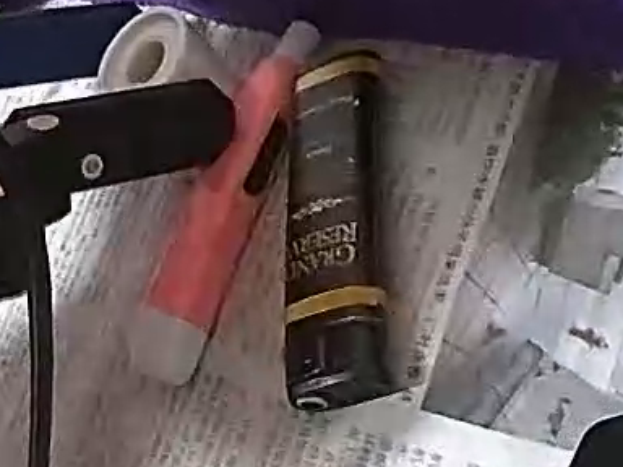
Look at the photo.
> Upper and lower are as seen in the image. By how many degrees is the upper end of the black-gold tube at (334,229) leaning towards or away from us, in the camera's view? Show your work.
Ends: upper (342,47); lower (338,412)
Axis, lower to upper (right, down, forward): (0.04, -0.87, 0.50)
Result: Away from us by 31°
